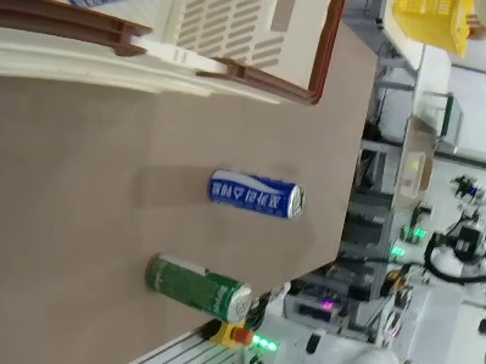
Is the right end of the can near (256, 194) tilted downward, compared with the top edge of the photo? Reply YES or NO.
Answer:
YES
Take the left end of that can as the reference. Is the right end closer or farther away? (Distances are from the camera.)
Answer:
closer
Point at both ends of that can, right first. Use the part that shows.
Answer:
(304, 205) and (209, 183)
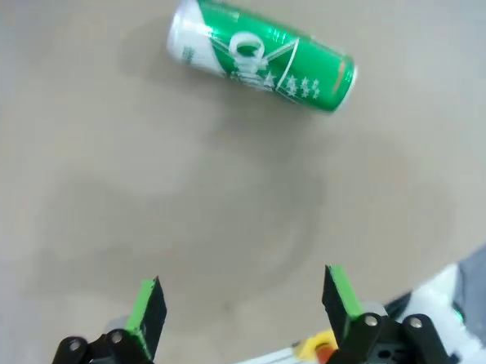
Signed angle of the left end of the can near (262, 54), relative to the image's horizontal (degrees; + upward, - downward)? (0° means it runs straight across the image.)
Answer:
20
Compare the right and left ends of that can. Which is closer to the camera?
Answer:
the left end
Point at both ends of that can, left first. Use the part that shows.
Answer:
(171, 25) and (349, 92)
